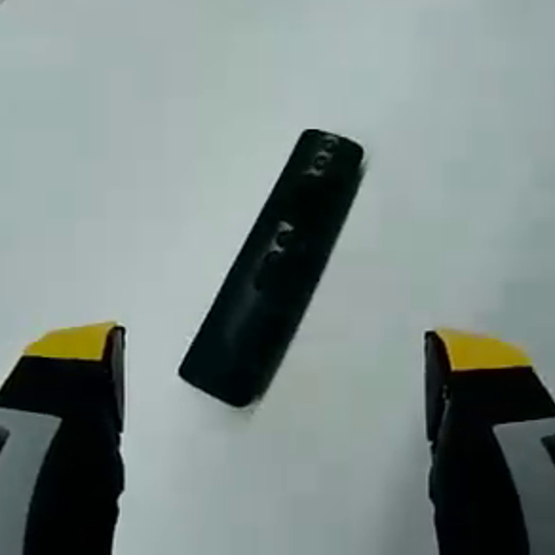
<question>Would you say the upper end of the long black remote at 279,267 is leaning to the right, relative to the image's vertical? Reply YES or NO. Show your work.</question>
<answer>Ends: upper 342,136; lower 211,394
Result: YES</answer>
